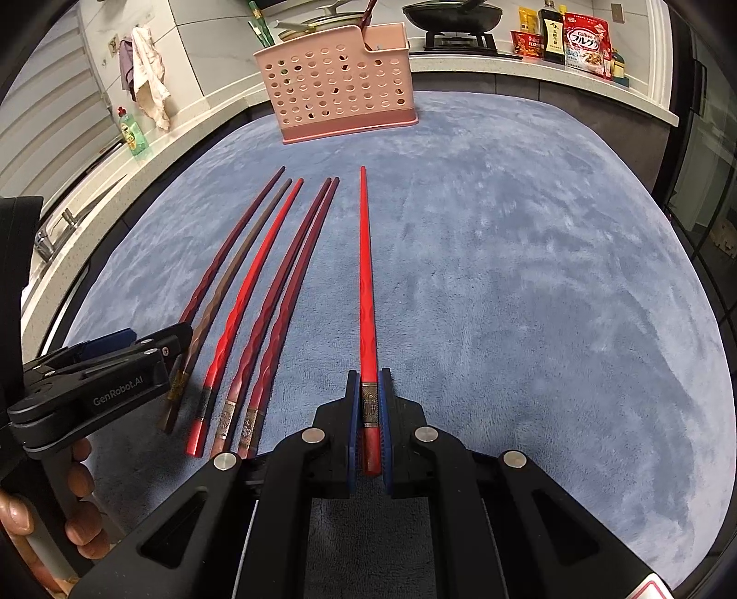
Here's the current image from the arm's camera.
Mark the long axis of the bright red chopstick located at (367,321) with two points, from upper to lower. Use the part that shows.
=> (363,166) and (372,475)
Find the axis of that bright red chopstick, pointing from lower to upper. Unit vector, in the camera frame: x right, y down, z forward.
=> [-0.03, -0.79, 0.61]
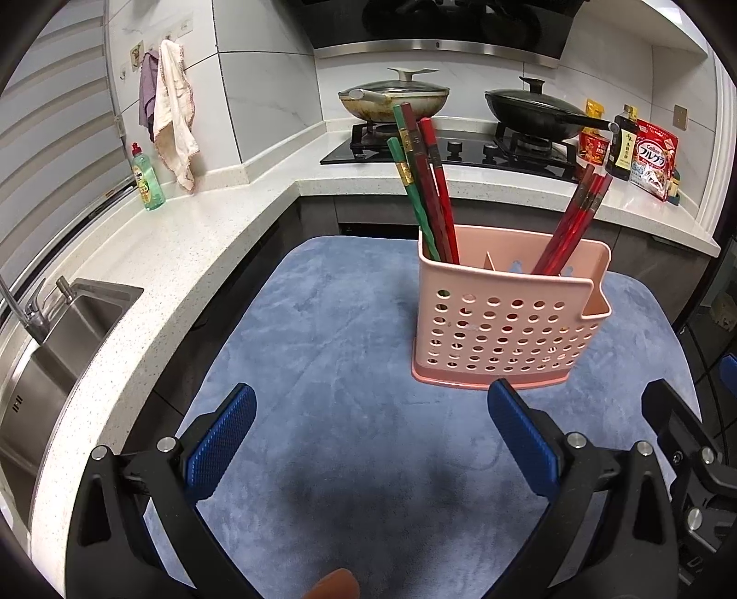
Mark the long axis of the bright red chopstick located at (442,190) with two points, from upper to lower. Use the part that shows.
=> (424,117) and (456,264)
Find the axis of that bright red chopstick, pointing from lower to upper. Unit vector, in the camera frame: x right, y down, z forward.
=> [-0.30, -0.76, -0.57]
